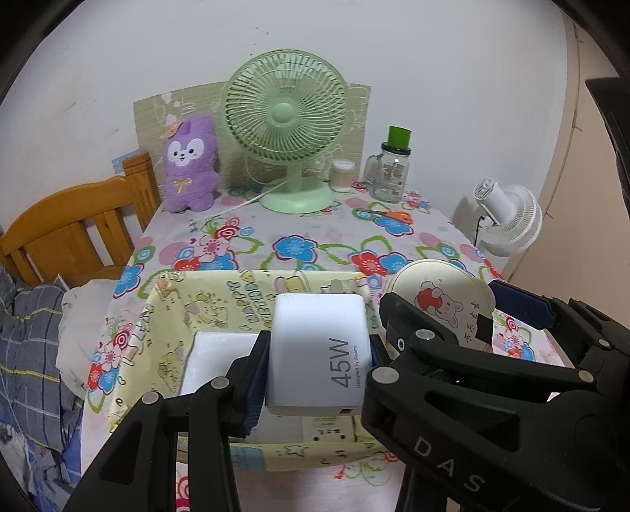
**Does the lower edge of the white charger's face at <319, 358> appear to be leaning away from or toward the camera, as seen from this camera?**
Toward the camera.

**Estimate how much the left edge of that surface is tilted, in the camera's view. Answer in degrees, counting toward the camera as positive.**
0

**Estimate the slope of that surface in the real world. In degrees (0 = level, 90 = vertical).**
9°.

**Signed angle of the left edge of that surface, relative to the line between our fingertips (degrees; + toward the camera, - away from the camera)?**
-1

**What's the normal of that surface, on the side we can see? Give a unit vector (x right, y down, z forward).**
[-0.01, -0.69, -0.72]

